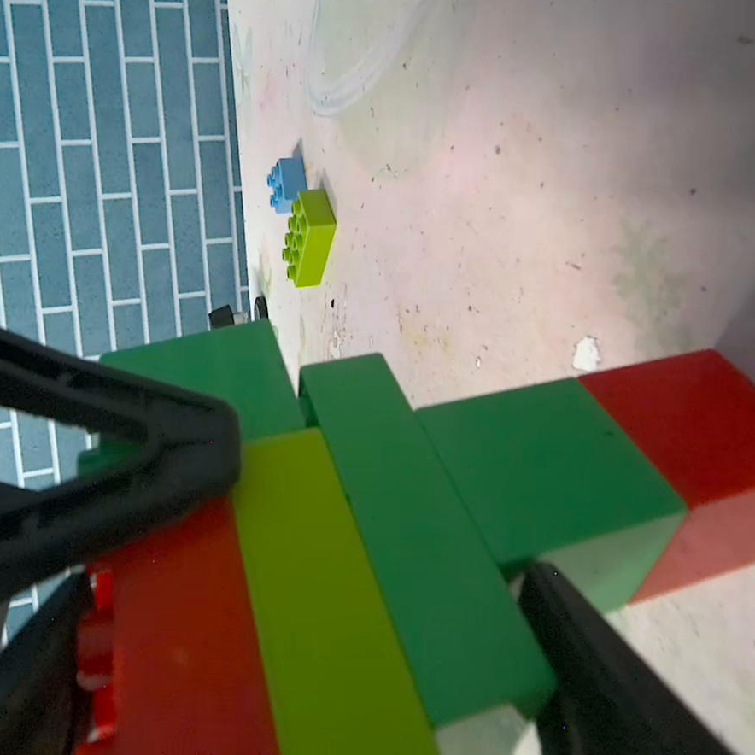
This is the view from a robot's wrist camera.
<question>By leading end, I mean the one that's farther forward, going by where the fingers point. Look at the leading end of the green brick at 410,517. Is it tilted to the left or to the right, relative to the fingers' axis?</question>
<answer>To the left</answer>
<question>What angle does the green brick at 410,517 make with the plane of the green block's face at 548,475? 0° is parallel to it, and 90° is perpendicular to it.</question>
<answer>0 deg</answer>
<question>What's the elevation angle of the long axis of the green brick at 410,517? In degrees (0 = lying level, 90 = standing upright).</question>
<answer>1 deg</answer>
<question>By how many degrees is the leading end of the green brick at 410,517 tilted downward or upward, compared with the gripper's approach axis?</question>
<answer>9 deg upward</answer>
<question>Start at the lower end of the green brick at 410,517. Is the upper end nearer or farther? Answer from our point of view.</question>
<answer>Farther</answer>
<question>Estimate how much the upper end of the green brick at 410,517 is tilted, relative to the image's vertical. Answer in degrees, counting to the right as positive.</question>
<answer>-24</answer>
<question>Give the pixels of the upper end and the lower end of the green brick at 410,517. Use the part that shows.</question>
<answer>335,350 and 506,731</answer>
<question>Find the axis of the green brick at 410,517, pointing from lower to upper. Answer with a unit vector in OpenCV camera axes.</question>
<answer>x=-0.37, y=-0.69, z=0.62</answer>
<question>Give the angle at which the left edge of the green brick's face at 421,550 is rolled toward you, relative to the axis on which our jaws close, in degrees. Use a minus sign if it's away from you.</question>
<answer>4</answer>
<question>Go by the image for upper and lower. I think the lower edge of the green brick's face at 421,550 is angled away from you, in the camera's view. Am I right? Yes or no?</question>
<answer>No</answer>
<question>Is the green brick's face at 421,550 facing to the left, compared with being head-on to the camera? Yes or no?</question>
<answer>No</answer>
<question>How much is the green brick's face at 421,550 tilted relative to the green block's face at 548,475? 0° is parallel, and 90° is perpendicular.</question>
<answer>1 deg</answer>
